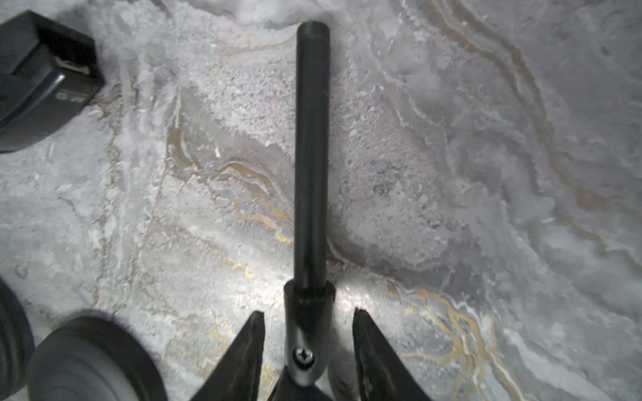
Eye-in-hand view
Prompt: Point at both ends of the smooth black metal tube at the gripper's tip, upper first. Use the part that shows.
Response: x=313, y=21 and x=309, y=290

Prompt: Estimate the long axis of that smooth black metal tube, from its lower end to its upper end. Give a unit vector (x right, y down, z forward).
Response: x=0.02, y=-1.00, z=-0.09

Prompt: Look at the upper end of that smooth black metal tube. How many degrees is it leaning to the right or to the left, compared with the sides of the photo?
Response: right by 1°

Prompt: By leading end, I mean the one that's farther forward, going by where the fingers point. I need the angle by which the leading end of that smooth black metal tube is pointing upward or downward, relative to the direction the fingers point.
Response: up by 68°

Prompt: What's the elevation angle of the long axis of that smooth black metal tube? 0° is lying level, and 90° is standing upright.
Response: 3°

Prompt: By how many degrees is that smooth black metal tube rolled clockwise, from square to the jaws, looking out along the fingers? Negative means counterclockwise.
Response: 1

